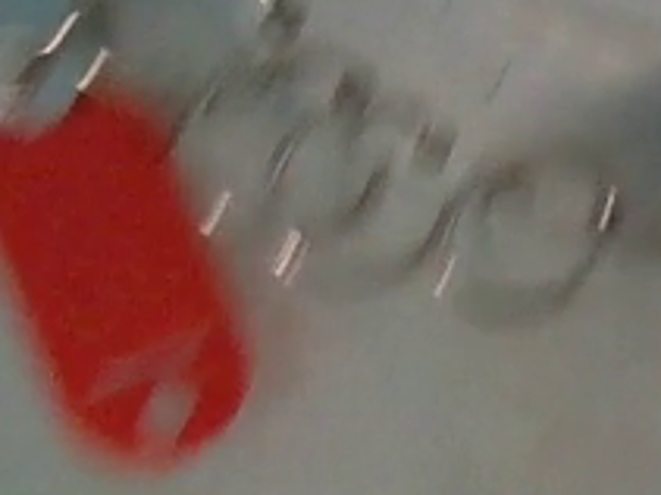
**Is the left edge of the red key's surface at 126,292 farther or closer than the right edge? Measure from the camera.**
Farther

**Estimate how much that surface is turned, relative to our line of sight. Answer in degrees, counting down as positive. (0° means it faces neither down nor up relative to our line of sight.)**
0

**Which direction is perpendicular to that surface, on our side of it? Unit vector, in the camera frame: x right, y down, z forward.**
x=-0.32, y=-0.03, z=-0.95

